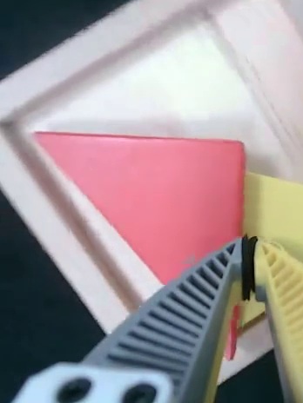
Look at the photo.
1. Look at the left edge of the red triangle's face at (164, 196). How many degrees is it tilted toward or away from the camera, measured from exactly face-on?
16 deg away
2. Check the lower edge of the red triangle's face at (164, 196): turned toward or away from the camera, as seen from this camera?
away
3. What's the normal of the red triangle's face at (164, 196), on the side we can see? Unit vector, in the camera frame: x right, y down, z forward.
[-0.30, 0.15, -0.94]
